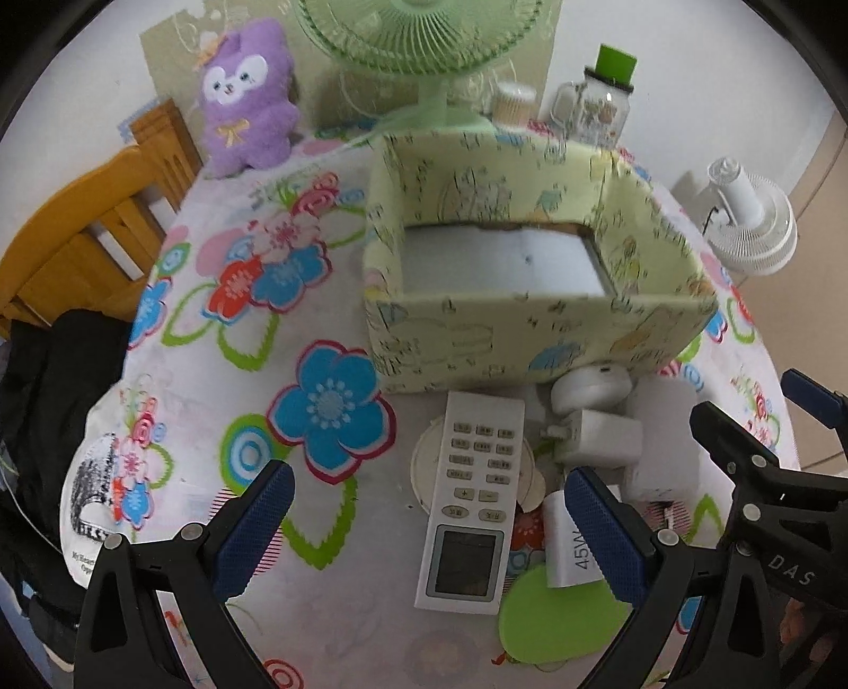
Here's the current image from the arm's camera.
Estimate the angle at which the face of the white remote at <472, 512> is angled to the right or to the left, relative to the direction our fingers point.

0 deg

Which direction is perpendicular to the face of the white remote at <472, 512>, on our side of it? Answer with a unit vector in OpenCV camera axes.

[0.00, -0.47, -0.88]

